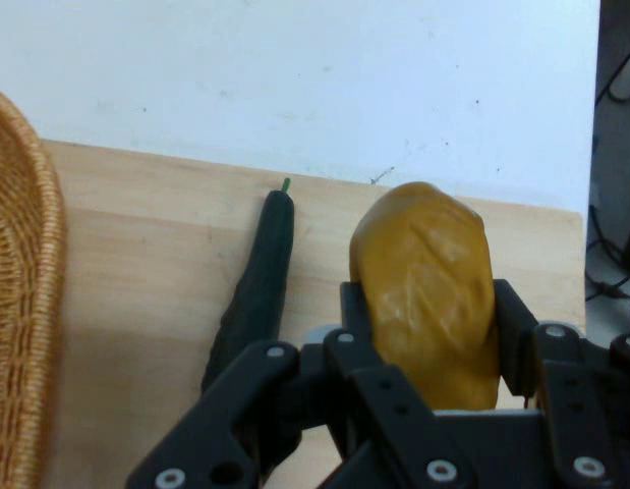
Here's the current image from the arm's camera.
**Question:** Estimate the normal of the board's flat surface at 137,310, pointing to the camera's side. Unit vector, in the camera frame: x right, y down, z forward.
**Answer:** [0.05, -0.38, -0.92]

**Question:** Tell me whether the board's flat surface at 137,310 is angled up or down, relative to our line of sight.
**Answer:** up

